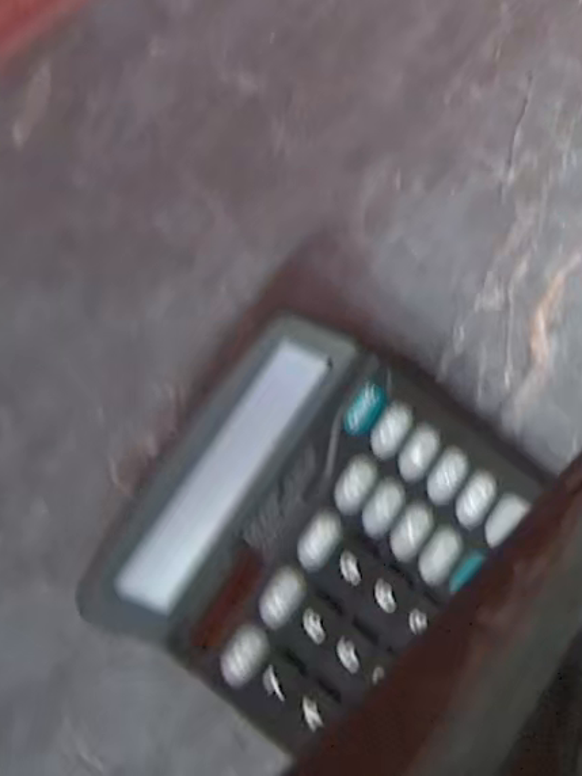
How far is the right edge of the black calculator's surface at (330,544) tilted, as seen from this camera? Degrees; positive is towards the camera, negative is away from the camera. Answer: 32
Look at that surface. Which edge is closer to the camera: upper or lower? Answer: The upper edge.
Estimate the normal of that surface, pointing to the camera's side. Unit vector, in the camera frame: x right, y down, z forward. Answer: (-0.56, 0.13, -0.82)
